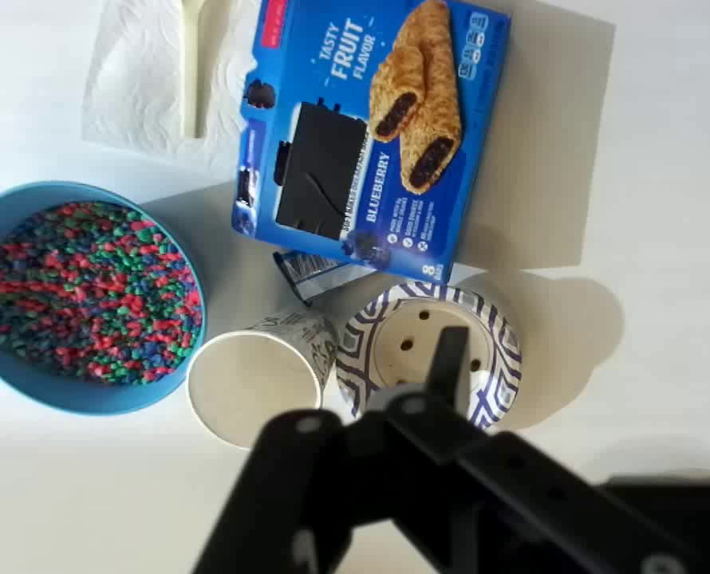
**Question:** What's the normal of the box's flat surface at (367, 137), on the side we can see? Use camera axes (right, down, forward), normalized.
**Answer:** [-0.21, 0.20, -0.96]

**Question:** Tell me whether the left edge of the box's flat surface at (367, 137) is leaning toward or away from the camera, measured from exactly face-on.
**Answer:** away

